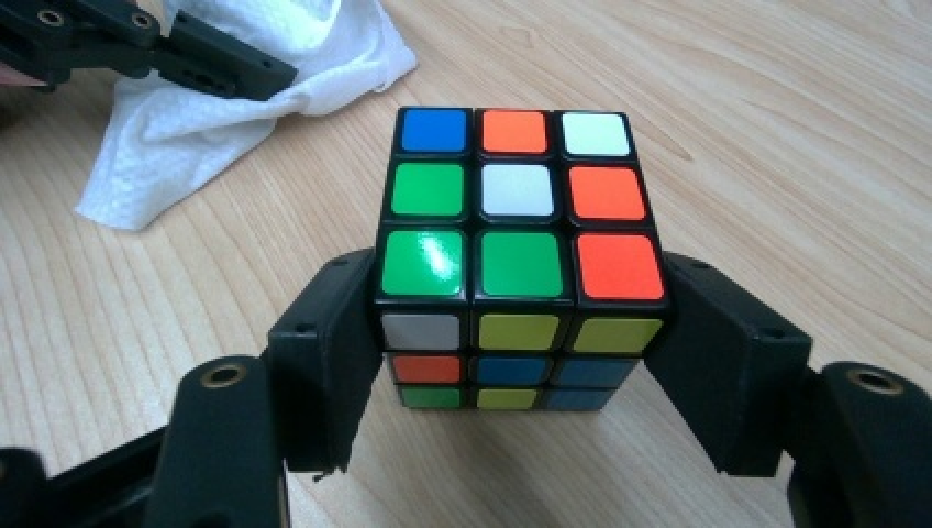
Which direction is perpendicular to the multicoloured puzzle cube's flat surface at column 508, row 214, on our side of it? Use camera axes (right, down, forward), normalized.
[0.02, -0.52, -0.85]
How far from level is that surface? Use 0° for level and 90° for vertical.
2°
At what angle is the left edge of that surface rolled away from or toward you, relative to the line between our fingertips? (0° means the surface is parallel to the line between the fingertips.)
toward by 1°
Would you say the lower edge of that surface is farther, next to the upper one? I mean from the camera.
no
